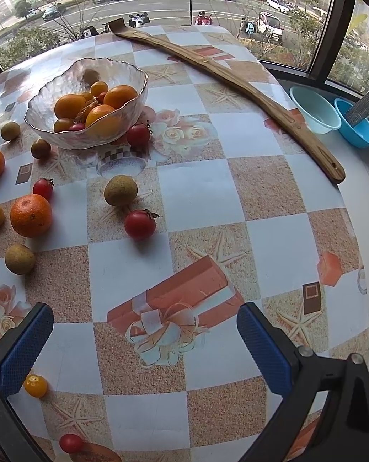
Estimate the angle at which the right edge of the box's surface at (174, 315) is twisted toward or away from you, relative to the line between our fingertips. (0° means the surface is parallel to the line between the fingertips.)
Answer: 7° toward me
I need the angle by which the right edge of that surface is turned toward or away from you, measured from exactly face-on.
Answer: 1° away from me
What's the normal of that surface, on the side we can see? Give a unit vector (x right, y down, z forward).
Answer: (0.05, -0.31, -0.95)
